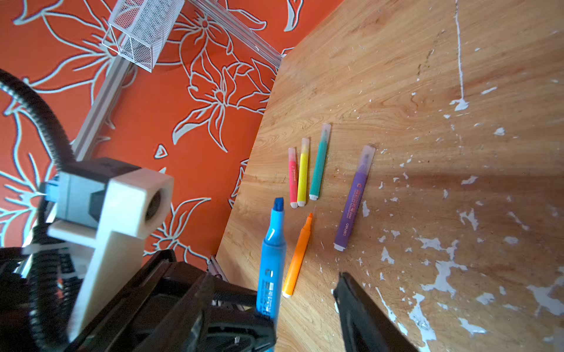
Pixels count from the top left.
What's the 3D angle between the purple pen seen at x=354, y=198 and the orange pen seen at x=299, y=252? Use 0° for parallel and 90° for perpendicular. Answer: 1 degree
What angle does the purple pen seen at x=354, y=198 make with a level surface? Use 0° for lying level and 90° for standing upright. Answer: 1 degree
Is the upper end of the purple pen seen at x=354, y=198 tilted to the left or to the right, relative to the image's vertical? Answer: to the right
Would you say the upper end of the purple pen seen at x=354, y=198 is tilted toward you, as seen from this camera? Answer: no
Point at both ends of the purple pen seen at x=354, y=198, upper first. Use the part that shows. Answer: x=370, y=145 and x=339, y=250
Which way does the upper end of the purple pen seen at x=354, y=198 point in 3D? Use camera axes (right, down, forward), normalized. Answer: x=0.35, y=-0.93, z=0.12
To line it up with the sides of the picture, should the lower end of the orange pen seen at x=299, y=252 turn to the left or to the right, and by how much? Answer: turn it to the right by 17 degrees
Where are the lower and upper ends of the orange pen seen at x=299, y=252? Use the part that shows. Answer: x=285, y=297 and x=311, y=212
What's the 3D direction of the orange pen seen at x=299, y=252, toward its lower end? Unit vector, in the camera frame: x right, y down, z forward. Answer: x=-0.33, y=0.93, z=-0.14
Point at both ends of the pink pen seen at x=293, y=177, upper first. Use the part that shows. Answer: x=292, y=147 and x=294, y=208
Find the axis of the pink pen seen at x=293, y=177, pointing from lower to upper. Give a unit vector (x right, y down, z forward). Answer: x=0.01, y=-0.80, z=0.60
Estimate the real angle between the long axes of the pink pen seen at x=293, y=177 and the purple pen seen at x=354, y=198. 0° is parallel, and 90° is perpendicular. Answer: 35 degrees
